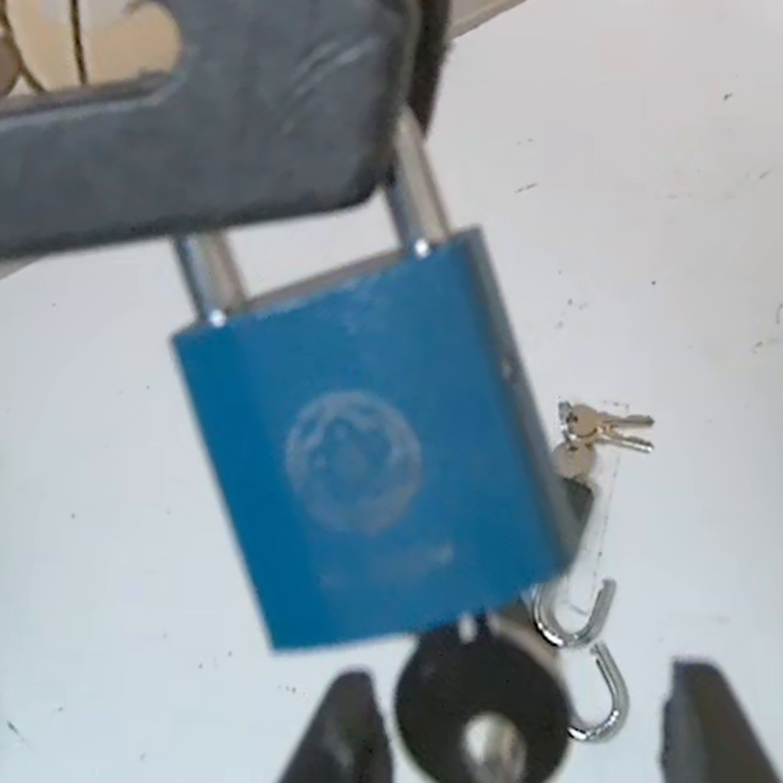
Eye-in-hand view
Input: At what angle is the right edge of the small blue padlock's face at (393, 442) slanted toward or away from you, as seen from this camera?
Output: Toward me by 10 degrees.
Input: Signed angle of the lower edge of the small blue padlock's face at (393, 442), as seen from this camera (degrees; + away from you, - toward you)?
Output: 20
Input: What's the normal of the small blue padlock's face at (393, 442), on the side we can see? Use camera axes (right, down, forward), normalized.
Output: [-0.17, 0.30, -0.94]
